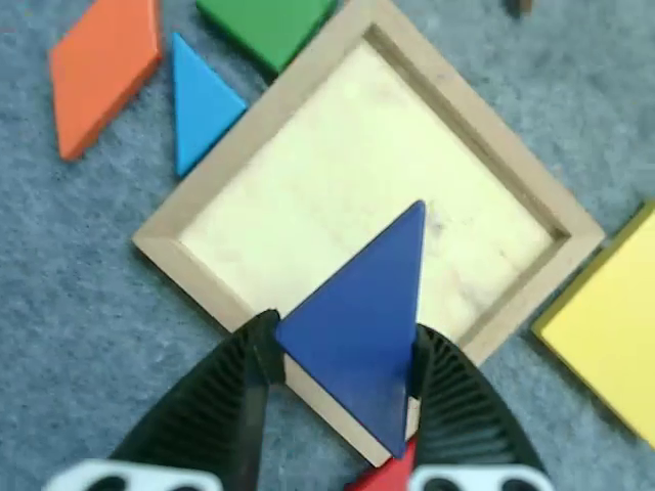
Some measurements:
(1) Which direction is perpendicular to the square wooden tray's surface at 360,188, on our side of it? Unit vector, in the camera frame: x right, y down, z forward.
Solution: x=0.06, y=0.11, z=-0.99
